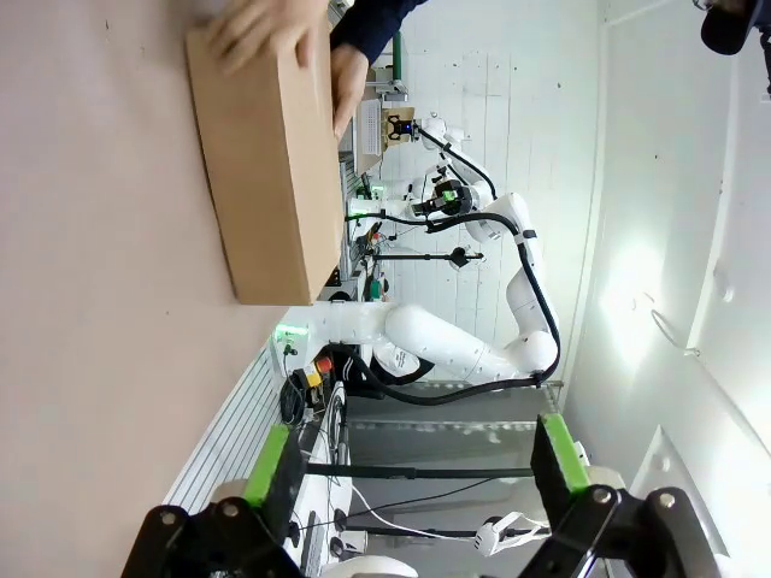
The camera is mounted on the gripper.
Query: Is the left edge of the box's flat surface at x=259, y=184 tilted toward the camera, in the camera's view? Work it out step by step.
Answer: Normal (right, down, forward): (-0.13, 0.55, -0.83)
Result: no
